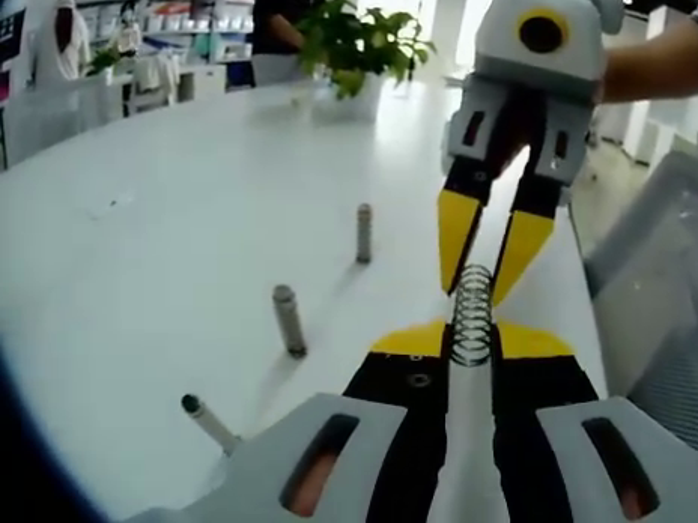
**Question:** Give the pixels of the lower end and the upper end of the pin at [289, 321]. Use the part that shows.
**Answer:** [298, 357] and [281, 284]

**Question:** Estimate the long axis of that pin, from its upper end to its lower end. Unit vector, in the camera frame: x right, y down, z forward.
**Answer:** x=-0.01, y=0.79, z=0.61

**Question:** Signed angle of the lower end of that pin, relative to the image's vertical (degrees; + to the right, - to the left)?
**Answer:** 14

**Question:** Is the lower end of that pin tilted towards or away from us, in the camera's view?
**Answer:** Away from us

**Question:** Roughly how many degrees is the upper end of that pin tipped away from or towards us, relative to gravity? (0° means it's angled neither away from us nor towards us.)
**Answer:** 1 deg towards us

